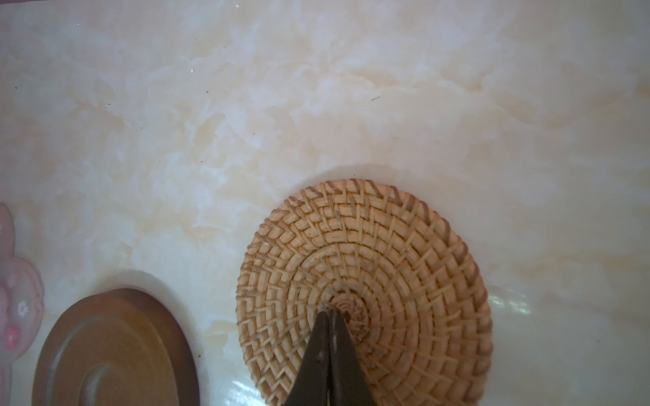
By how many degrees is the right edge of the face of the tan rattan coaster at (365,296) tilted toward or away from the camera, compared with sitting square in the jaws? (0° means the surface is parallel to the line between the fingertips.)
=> 15 degrees toward
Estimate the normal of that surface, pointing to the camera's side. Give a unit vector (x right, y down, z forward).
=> (-0.26, -0.03, -0.96)
